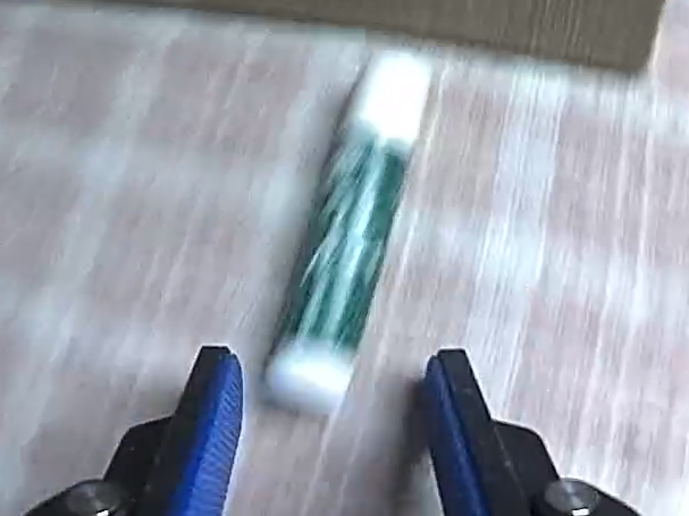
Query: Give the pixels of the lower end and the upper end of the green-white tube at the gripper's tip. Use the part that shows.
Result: (294, 412) and (403, 50)
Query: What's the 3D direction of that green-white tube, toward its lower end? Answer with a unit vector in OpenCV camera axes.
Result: (-0.27, 0.90, -0.33)
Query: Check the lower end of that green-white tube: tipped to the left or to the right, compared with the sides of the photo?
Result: left
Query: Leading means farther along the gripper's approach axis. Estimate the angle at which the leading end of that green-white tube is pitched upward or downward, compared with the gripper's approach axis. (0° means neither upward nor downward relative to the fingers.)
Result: 50 degrees up
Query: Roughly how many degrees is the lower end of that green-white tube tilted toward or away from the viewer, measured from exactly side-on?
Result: 23 degrees toward
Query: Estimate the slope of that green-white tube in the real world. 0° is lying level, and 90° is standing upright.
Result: 7 degrees
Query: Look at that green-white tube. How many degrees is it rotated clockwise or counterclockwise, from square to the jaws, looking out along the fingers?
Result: 21 degrees CW
